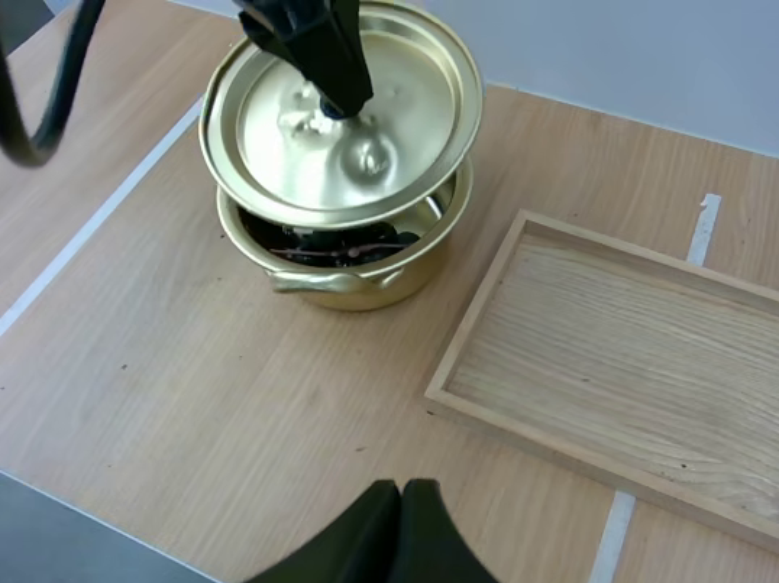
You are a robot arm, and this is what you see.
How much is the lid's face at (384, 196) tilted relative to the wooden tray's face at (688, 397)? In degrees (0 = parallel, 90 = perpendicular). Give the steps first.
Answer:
Normal (right, down, forward): (-0.14, -0.33, -0.93)
Other normal: (-0.15, -0.54, -0.83)
Result: 14°
